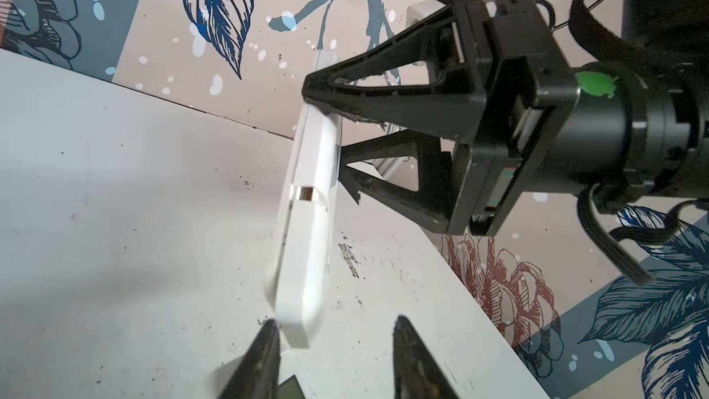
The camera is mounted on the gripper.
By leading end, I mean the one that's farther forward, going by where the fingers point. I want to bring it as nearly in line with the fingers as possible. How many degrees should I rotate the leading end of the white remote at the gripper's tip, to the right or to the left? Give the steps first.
Ends: upper column 321, row 105; lower column 288, row 346
Axis, lower to upper (right, down, forward): x=0.04, y=-0.86, z=0.51
Fingers: x=-0.07, y=-0.56, z=0.83
Result: turn it left by 5 degrees
